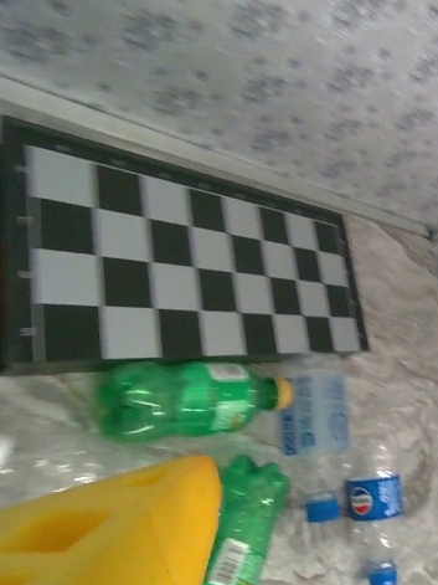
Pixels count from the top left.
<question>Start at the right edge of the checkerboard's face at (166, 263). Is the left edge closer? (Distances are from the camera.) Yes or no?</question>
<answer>Yes</answer>
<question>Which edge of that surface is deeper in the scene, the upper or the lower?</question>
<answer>Upper</answer>
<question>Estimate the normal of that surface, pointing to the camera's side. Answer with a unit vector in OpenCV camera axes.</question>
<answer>(0.54, -0.31, -0.78)</answer>
